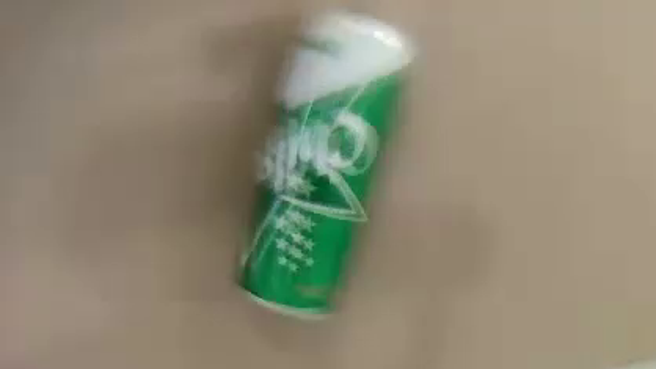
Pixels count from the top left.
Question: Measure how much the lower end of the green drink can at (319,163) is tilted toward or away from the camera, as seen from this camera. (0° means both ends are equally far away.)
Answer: 8° away from the camera.

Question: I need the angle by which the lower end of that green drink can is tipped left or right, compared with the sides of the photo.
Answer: 16° left.

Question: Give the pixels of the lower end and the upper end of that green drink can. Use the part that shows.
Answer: (282,312) and (368,18)

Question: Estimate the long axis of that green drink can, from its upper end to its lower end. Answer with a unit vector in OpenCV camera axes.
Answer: [-0.26, 0.95, 0.15]

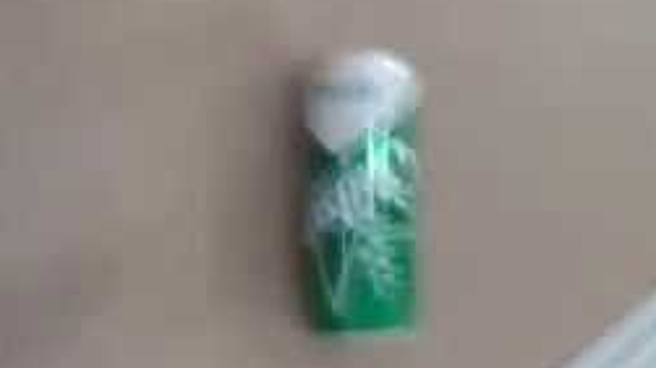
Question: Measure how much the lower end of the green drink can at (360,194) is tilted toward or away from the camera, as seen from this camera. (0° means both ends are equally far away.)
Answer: 3° away from the camera.

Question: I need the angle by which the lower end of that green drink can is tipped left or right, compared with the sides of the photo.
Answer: 0°.

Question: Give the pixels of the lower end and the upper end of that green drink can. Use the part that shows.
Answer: (362,336) and (363,51)

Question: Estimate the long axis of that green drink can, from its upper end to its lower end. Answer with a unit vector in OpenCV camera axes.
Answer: [-0.01, 1.00, 0.04]

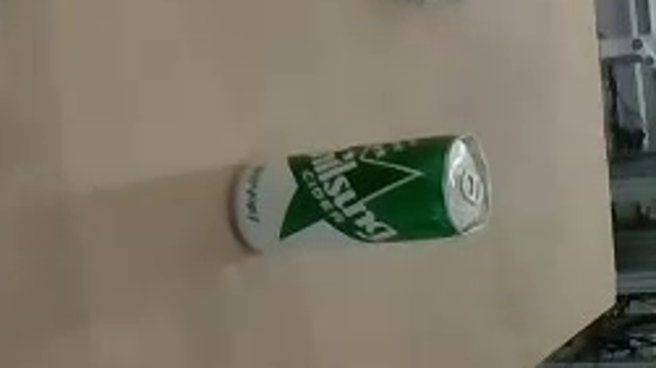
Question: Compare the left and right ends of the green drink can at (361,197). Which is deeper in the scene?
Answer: The left end.

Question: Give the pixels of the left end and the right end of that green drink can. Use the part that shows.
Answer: (232,213) and (489,184)

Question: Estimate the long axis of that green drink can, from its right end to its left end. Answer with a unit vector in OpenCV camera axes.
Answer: [-0.83, 0.10, 0.55]

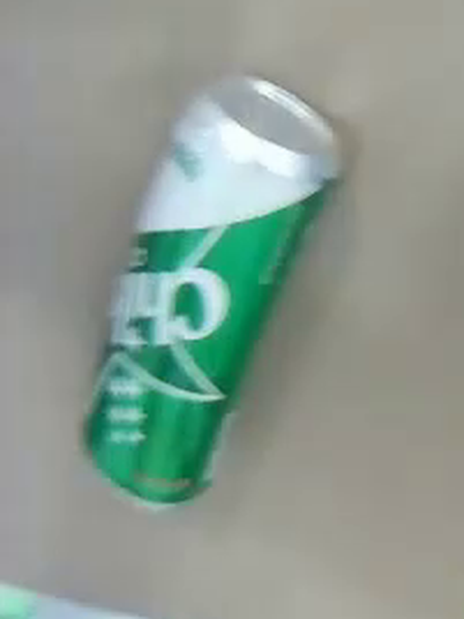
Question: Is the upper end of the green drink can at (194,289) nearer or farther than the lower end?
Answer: Nearer.

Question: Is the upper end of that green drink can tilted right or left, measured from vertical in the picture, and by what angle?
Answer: 17° right.

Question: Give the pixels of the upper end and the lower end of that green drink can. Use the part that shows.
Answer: (270,83) and (141,502)

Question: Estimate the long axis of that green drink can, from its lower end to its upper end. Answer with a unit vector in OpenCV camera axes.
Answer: [0.30, -0.83, -0.46]

